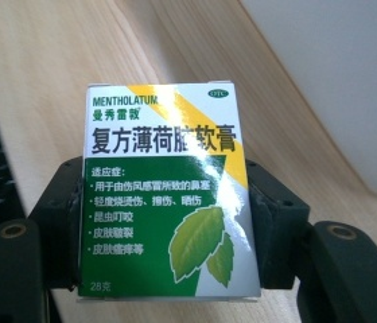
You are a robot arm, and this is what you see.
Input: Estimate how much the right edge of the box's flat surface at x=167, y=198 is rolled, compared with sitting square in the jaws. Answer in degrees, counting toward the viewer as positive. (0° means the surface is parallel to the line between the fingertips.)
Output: 2
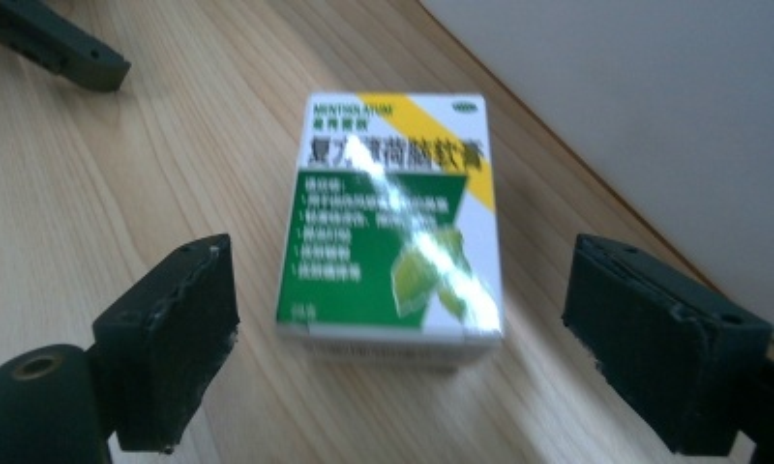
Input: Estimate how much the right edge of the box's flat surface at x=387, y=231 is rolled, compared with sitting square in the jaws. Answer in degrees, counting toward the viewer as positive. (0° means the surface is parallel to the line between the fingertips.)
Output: 3
